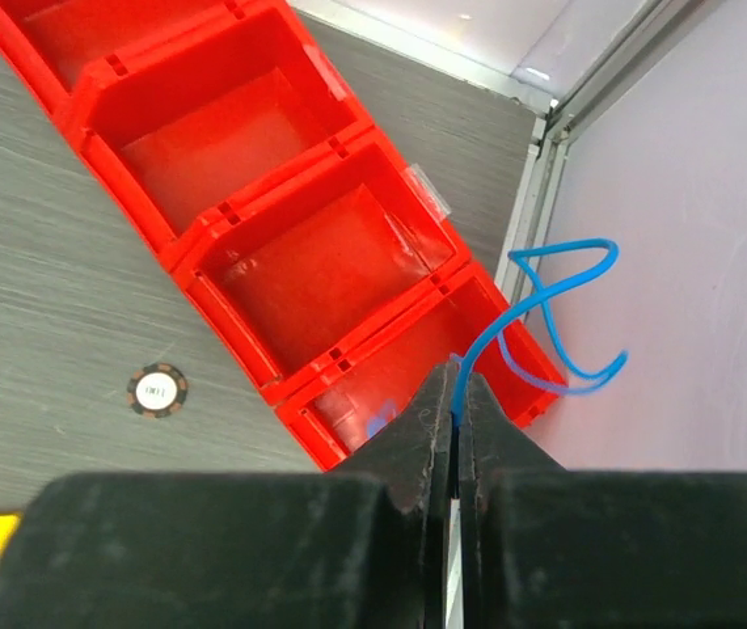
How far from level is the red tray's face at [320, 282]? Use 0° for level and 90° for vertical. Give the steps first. Normal (right, down, forward): [0.13, -0.14, -0.98]
Up: [0.12, -0.15, -0.98]
Result: 1°
